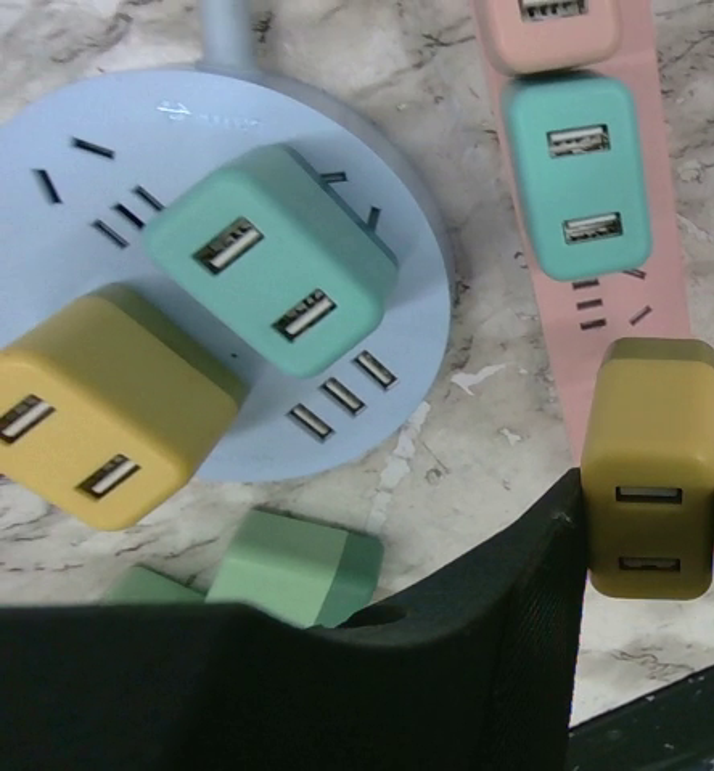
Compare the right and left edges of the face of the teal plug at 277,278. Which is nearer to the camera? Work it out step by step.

Normal (right, down, forward): x=-0.10, y=0.38, z=-0.92
Result: right

